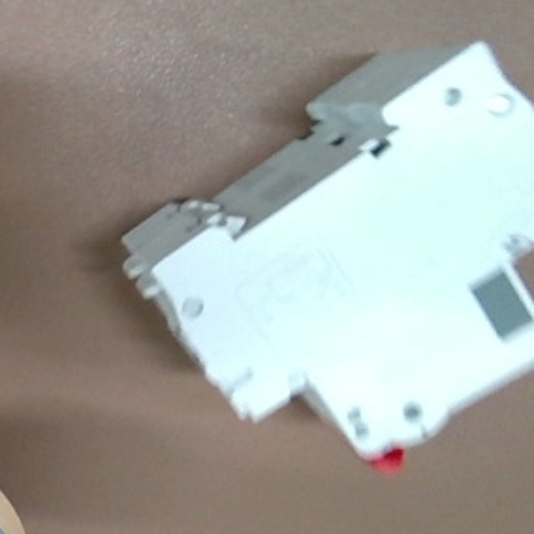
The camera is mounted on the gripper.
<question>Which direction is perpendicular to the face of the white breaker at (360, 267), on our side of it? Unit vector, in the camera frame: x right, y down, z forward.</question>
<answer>x=0.34, y=0.23, z=-0.91</answer>
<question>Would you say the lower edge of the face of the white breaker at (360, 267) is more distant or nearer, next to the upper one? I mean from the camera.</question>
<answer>more distant</answer>
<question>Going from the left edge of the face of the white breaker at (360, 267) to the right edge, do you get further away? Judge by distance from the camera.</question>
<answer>yes</answer>
